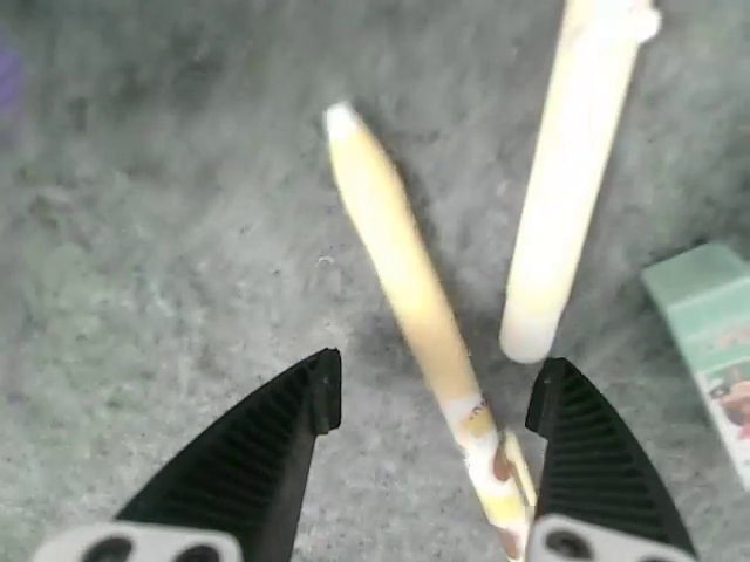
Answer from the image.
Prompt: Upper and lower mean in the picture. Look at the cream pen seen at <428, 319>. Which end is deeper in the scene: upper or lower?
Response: lower

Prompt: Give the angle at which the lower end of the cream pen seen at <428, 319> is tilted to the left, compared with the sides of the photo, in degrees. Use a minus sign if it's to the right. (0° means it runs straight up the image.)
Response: -24

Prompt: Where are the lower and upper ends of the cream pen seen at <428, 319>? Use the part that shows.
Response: <532, 557> and <333, 103>

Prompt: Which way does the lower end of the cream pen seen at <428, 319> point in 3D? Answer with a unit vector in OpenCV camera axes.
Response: x=0.39, y=0.84, z=0.38

